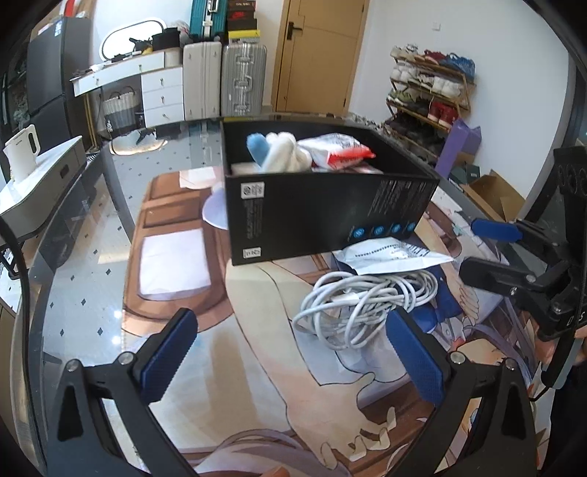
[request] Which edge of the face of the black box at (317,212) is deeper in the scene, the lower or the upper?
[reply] the lower edge
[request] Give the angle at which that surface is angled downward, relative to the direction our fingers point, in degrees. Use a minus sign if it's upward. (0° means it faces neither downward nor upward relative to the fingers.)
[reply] 32
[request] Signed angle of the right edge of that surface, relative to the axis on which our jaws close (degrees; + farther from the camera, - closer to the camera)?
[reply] 17
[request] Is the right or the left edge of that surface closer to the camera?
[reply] the left edge
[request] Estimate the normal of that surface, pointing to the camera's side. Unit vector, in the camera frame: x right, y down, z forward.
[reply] x=0.30, y=0.69, z=-0.66
